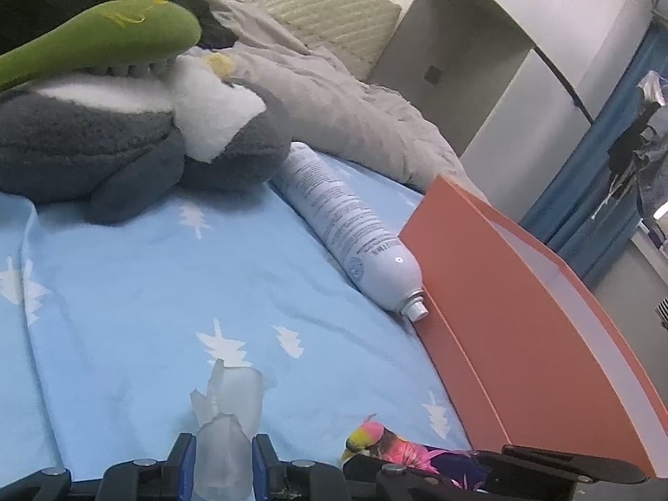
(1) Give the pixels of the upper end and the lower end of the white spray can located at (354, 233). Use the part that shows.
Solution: (281, 152) and (420, 319)
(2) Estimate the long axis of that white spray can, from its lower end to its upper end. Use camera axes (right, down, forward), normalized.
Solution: [-0.54, -0.69, 0.47]
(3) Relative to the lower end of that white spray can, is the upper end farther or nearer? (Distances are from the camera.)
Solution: Farther
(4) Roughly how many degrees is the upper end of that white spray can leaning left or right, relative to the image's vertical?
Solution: 40° left
